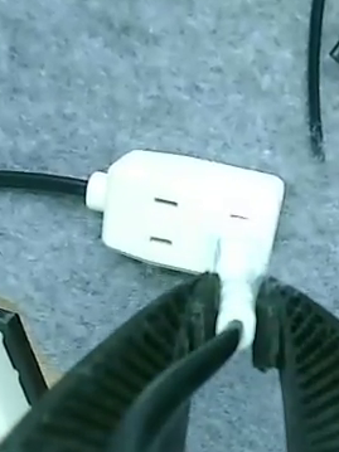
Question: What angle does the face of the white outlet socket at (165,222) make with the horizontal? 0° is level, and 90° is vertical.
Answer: 7°.

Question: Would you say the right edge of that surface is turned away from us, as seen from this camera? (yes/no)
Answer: No.

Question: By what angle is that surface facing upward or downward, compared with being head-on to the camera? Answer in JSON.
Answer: {"direction": "down", "degrees": 15}

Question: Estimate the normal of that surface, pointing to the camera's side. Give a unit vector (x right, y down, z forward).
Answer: (-0.32, 0.25, -0.91)

